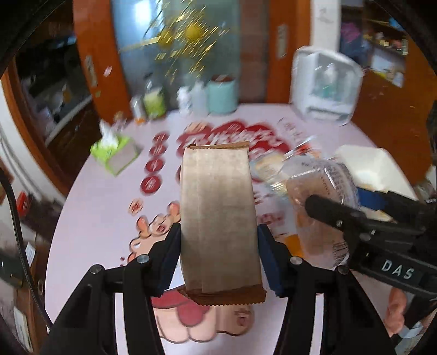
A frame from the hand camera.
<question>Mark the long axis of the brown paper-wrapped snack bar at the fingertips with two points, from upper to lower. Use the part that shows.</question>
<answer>(211,144) and (224,307)</answer>
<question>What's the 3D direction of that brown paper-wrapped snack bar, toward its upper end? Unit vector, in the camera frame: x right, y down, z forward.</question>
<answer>[-0.08, -0.91, 0.41]</answer>
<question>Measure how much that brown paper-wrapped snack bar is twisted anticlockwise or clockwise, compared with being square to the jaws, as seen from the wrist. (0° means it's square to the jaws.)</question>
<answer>Anticlockwise by 6 deg</answer>
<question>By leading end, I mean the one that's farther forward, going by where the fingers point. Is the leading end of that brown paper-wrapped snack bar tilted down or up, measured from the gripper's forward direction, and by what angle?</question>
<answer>Up by 53 deg</answer>
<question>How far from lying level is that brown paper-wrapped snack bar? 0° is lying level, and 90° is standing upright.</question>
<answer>19 deg</answer>
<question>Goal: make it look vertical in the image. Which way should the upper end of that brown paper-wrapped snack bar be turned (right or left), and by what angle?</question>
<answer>Turn it right by 5 deg</answer>
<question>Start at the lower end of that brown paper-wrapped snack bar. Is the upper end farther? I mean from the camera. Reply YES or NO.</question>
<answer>YES</answer>
